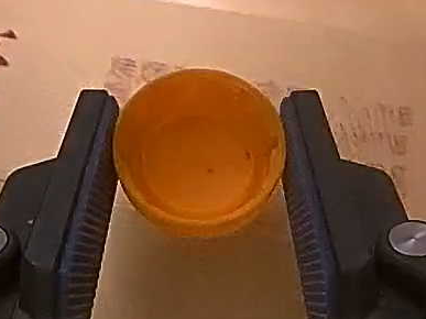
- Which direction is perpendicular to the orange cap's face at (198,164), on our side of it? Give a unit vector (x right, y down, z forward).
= (-0.01, 0.00, -1.00)
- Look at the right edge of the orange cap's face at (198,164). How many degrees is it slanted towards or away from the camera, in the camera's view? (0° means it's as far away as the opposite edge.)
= 2 deg towards the camera
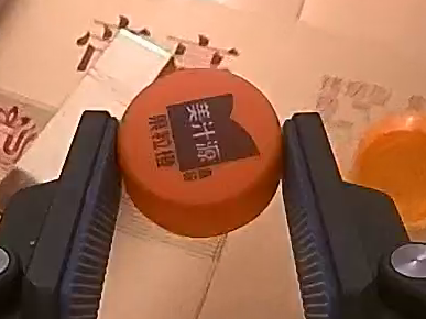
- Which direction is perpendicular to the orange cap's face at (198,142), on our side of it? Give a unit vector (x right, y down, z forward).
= (-0.05, -0.41, -0.91)
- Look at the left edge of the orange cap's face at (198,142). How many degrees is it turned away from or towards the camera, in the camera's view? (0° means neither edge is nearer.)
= 4 deg away from the camera
